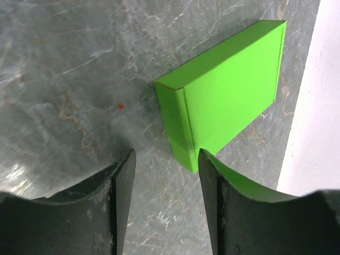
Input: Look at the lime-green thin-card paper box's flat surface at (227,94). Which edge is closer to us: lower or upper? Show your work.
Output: Normal (right, down, forward): (0.64, 0.38, -0.67)
Result: Upper
